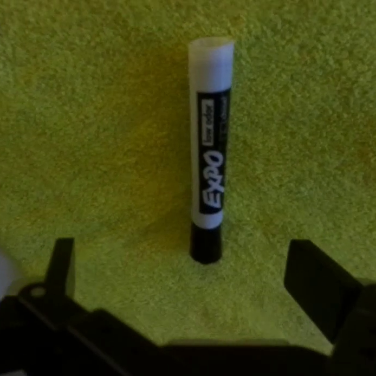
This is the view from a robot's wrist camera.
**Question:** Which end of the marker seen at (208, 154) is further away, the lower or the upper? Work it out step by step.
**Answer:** Ends: upper (211, 37); lower (205, 263)
Axis, lower to upper (right, down, forward): [-0.01, -0.83, -0.56]
Result: Lower

